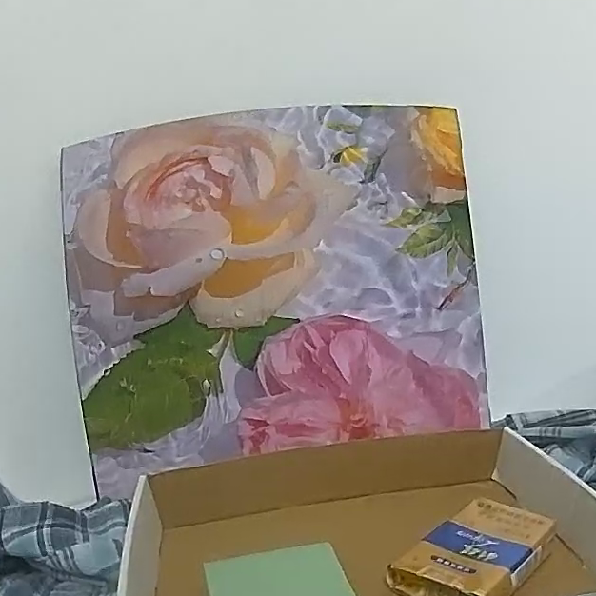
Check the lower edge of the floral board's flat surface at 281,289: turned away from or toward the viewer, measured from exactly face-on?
toward the viewer
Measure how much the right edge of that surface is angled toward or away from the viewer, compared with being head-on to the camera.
3° away from the viewer
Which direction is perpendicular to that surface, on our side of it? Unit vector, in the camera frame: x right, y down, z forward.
[0.09, -0.18, -0.98]
